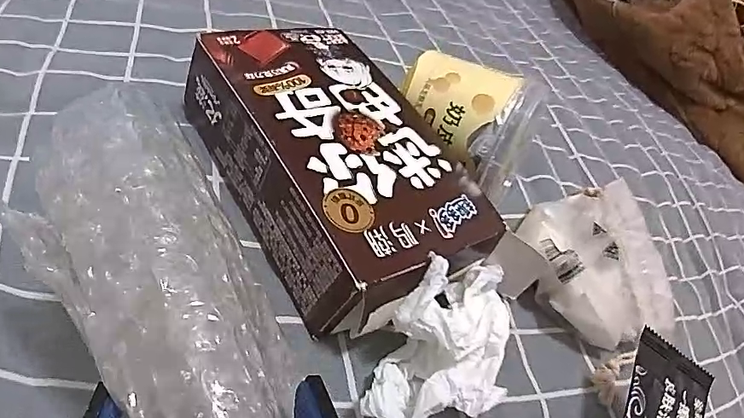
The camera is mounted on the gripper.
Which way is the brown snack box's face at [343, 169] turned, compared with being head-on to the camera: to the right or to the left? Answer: Right.
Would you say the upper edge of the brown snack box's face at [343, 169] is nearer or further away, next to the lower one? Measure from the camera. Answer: Further away.
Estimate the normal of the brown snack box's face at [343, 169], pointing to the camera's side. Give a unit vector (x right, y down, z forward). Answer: (0.40, -0.60, -0.69)
